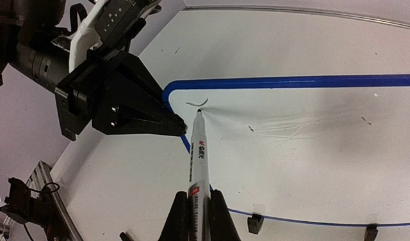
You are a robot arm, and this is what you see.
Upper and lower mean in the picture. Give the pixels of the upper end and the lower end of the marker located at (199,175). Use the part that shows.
(198,109) and (199,240)
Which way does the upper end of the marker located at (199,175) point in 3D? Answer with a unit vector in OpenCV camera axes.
[-0.03, -0.50, 0.87]
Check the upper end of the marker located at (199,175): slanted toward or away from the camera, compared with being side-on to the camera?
Away.
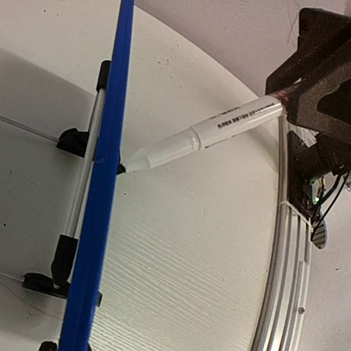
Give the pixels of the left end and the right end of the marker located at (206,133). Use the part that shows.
(124,168) and (289,99)
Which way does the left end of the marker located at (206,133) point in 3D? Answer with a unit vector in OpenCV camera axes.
[-0.87, 0.38, -0.31]
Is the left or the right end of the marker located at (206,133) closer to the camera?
The left end.
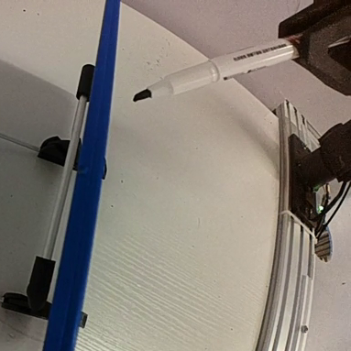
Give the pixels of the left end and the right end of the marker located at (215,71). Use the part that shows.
(133,99) and (299,46)
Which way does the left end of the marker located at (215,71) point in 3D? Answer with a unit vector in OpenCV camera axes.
[-0.90, 0.36, -0.24]
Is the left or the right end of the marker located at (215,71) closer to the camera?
The left end.
